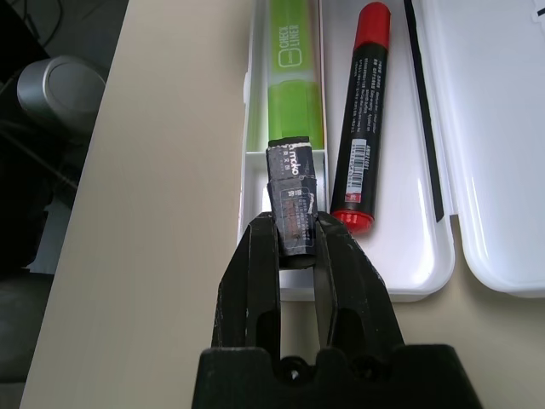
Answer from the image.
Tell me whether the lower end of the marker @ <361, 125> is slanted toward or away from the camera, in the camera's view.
toward
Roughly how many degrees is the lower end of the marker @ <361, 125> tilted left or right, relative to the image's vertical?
left by 6°
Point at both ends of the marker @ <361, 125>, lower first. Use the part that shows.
<349, 232> and <374, 2>
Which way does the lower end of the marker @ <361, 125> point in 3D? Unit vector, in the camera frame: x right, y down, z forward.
(-0.18, 0.94, -0.30)
